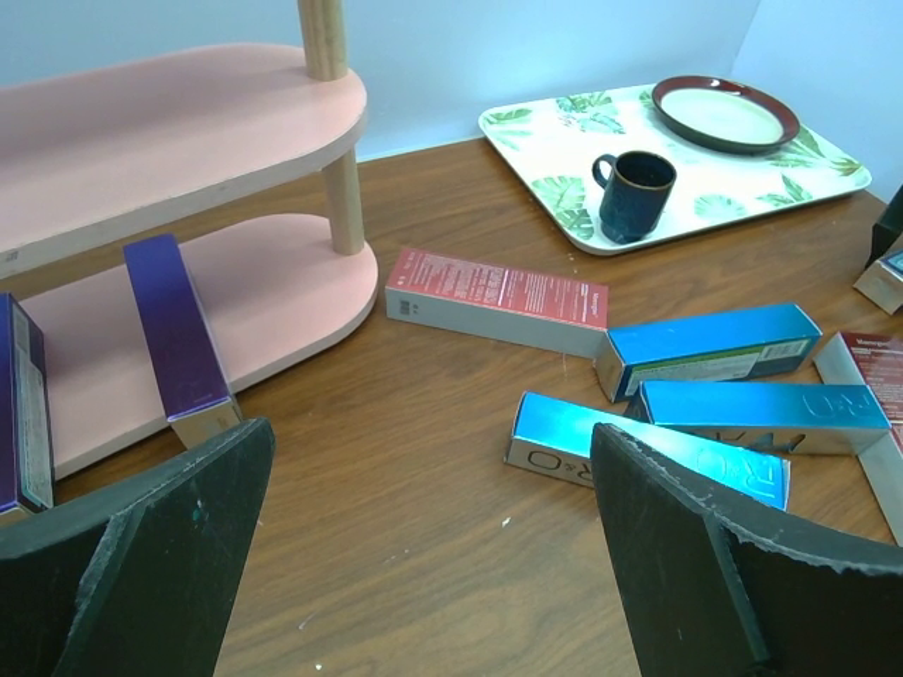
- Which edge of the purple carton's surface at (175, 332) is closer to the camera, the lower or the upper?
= lower
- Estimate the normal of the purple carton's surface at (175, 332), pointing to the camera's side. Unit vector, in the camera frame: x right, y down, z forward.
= [0.05, -0.64, -0.77]
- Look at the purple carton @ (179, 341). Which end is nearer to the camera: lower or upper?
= lower
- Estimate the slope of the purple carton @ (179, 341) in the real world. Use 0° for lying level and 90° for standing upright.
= 0 degrees
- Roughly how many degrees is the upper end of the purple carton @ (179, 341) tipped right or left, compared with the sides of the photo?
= left by 17 degrees
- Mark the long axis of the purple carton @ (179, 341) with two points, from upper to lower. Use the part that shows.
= (148, 237) and (210, 440)
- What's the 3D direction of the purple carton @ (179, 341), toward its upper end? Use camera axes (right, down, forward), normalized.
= [-0.48, -0.69, 0.54]
